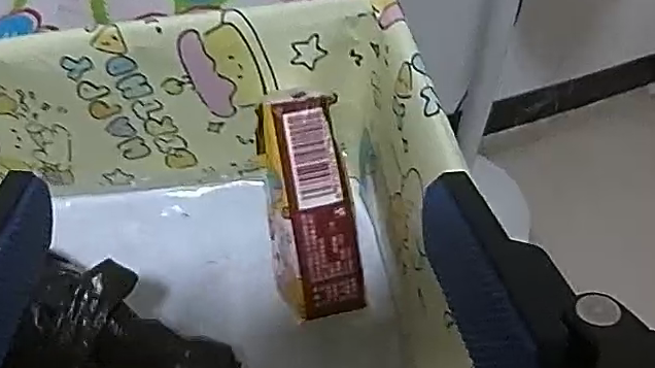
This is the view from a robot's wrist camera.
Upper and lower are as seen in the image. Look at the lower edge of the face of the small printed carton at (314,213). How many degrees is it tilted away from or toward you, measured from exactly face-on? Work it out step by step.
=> Normal (right, down, forward): (0.17, 0.14, -0.98)
Result: Away by 11 degrees
